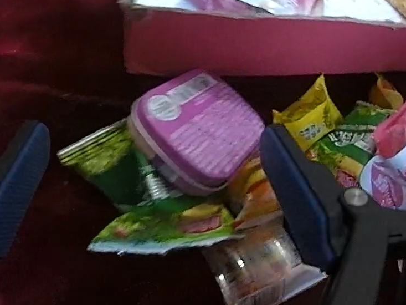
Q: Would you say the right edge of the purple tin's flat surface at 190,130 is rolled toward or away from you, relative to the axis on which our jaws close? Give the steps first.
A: Normal (right, down, forward): x=0.51, y=-0.51, z=-0.69
Line between the fingertips: x=0.99, y=-0.02, z=0.16
Result: Away
